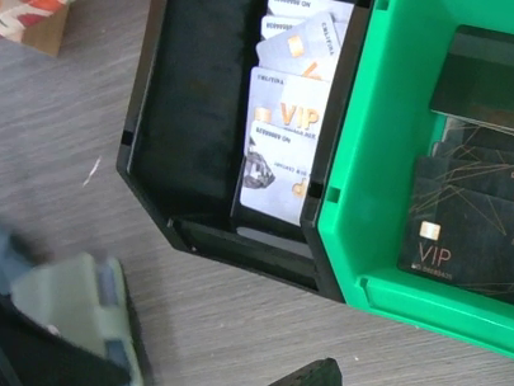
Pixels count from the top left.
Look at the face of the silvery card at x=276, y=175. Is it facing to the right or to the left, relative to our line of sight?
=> left
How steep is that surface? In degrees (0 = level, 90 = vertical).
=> 9°
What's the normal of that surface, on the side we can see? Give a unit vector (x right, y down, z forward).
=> (-0.63, 0.01, -0.78)
